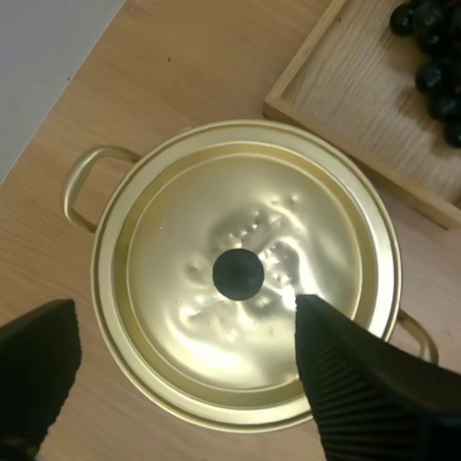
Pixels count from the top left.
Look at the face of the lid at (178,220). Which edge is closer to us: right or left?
the right edge
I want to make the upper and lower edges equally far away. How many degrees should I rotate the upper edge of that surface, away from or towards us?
turn it 4° towards us
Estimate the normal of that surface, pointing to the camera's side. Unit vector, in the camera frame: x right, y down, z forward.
x=-0.09, y=-0.04, z=-1.00
